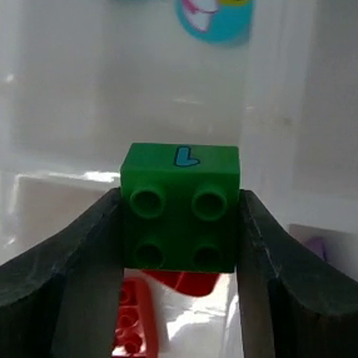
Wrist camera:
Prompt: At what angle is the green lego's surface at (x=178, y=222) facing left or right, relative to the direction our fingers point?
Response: 3 degrees left

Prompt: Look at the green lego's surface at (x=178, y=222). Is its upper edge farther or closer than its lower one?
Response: Closer

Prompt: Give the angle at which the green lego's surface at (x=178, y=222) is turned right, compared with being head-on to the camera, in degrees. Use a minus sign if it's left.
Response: -6

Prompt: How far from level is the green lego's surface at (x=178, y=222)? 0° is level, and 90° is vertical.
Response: 14 degrees

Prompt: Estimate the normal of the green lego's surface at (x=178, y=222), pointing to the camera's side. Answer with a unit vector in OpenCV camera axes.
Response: [-0.09, 0.37, -0.93]

